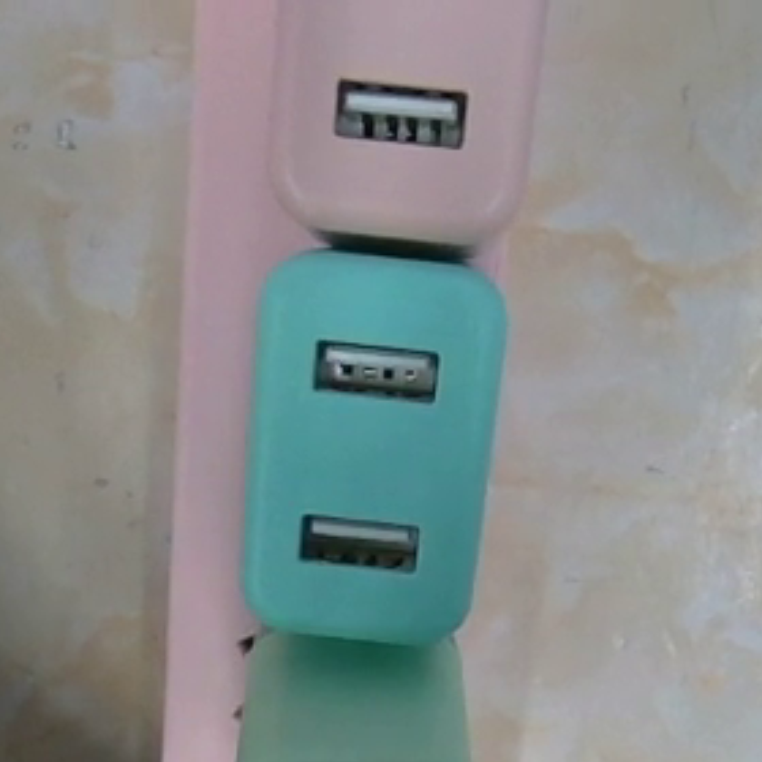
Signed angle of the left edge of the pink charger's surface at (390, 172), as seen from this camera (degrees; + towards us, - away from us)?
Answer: -3
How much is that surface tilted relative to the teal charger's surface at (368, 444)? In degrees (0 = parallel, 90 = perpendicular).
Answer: 1 degree
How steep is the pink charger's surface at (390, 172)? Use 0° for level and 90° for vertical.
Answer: 1 degree
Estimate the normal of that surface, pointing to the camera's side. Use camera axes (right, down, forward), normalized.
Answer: [-0.05, 0.11, -0.99]
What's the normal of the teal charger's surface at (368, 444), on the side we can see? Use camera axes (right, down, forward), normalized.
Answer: [-0.05, 0.08, -1.00]
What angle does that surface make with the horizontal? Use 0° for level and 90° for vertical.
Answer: 1 degree
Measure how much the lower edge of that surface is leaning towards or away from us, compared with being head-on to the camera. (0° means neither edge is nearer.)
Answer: 8 degrees away
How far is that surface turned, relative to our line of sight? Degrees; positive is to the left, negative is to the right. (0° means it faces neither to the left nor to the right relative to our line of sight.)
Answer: 4
